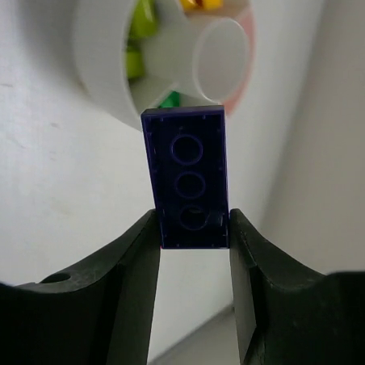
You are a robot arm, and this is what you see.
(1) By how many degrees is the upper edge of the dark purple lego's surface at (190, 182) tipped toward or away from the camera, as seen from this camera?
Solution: toward by 25°
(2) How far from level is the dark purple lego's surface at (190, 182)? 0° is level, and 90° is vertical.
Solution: 50°
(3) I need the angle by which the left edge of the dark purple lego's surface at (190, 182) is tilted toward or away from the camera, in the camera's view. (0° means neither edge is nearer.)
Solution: away by 7°
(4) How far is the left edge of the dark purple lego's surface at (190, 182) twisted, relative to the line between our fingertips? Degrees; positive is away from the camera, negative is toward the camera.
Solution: 4
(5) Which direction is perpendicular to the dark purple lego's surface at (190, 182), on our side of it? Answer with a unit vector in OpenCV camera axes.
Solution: x=-0.13, y=0.43, z=-0.89
